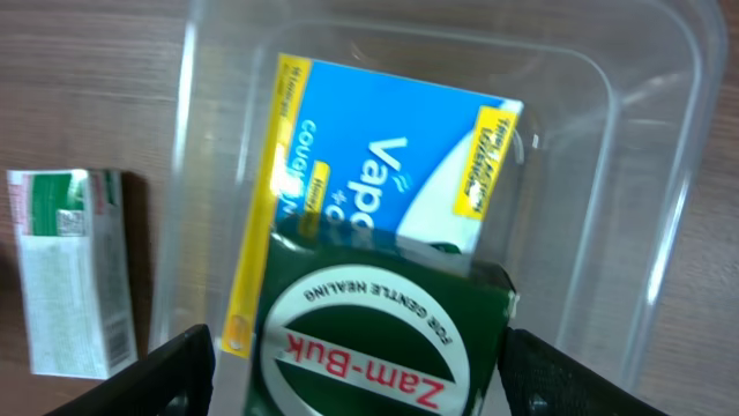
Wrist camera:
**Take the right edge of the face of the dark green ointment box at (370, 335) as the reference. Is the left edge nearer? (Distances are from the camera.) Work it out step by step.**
Normal (right, down, forward): (-0.16, 0.05, -0.99)
Result: No.

